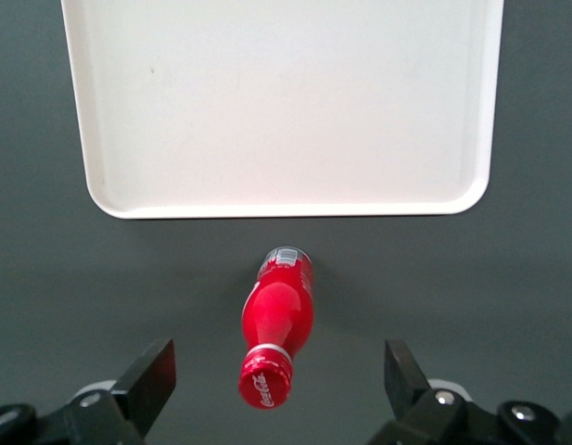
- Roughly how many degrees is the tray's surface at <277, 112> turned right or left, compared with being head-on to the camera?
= 4° left
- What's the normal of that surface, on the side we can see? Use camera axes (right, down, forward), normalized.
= (-0.04, 0.20, -0.98)
